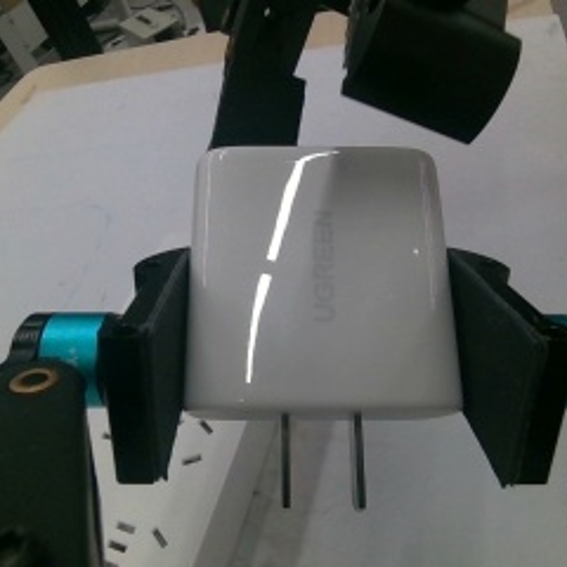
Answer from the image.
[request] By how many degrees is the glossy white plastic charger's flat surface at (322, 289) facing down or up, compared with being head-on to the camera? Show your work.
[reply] Normal (right, down, forward): x=0.02, y=-0.32, z=-0.95
Result: 18° up
